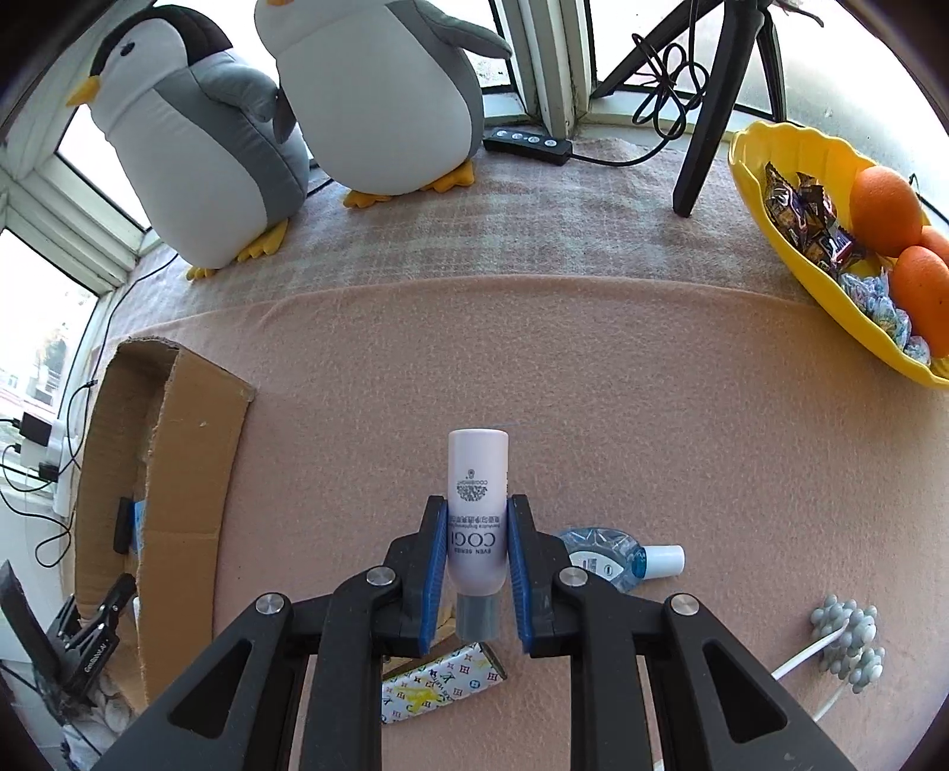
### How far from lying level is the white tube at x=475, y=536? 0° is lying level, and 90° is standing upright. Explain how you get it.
Ends: upper x=472, y=429; lower x=479, y=641
Axis, lower to upper (right, down, forward): [-0.03, -1.00, 0.08]
Up: [-0.23, -0.37, -0.90]
Result: 18 deg

